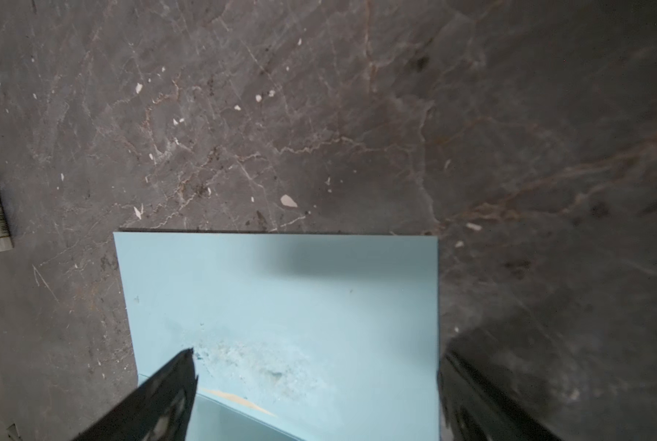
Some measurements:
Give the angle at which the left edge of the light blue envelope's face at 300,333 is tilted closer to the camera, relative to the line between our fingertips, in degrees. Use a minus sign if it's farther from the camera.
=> -27
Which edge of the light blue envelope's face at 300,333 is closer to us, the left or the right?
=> the right edge
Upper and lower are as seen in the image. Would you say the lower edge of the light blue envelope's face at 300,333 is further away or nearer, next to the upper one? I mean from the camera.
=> further away
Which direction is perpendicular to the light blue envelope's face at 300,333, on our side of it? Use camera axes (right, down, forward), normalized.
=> x=-0.40, y=0.16, z=-0.90
